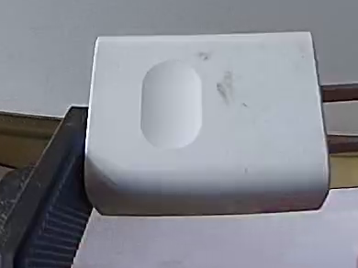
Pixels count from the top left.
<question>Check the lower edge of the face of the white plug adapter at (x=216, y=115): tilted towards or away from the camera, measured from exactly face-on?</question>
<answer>Towards</answer>
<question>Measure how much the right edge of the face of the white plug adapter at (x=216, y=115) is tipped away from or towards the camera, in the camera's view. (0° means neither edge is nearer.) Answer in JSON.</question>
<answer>{"direction": "towards", "degrees": 2}</answer>
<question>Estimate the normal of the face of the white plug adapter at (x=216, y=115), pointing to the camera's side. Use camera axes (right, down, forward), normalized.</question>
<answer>x=-0.09, y=-0.39, z=-0.92</answer>
